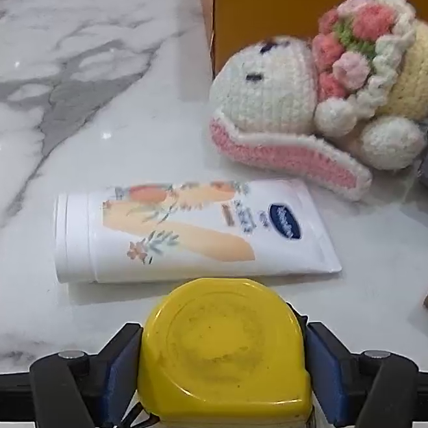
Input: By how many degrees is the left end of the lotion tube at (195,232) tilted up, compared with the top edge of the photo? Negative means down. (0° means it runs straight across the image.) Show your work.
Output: Ends: left (53,242); right (338,222)
Result: -4
